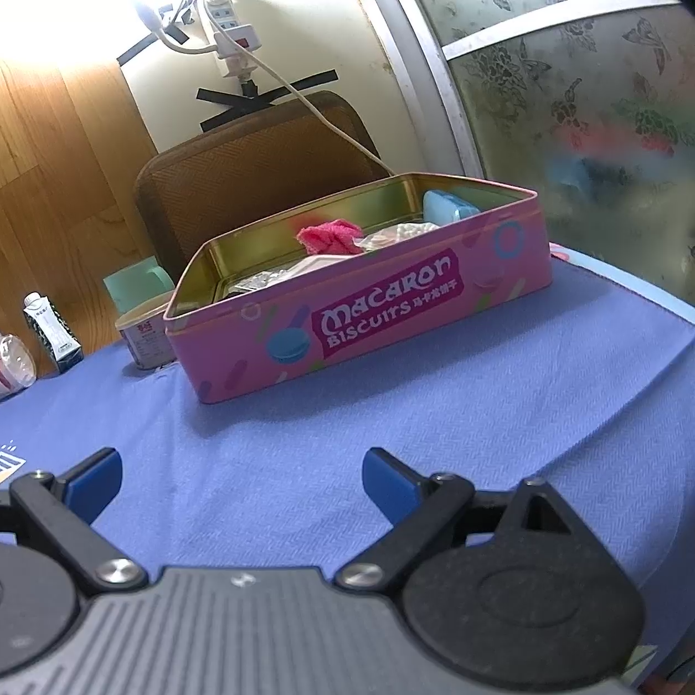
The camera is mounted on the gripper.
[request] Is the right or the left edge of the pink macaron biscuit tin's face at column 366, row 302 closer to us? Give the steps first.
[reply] Normal (right, down, forward): [0.20, 0.44, -0.87]
Result: The left edge.
